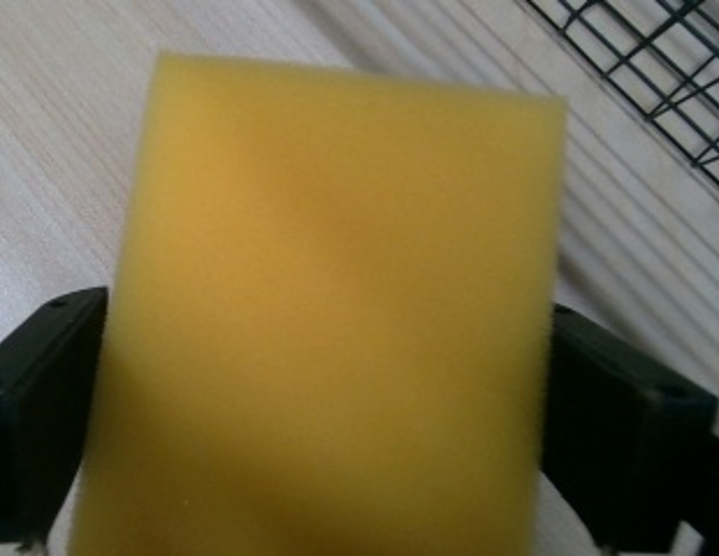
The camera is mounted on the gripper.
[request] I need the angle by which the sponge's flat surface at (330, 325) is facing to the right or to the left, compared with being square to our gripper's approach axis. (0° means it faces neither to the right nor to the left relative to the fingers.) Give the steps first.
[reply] Normal (right, down, forward): (0.17, -0.02, -0.99)
Fingers: (-0.21, -0.31, 0.93)
Result: 3° to the left.
